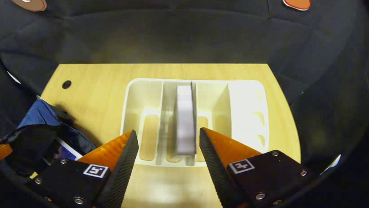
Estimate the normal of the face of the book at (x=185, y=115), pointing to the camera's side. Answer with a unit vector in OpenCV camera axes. [0.06, -0.44, -0.90]
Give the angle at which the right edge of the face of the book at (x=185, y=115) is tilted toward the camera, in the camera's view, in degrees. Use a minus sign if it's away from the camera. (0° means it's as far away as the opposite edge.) -4
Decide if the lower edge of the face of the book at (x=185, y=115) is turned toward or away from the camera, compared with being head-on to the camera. toward
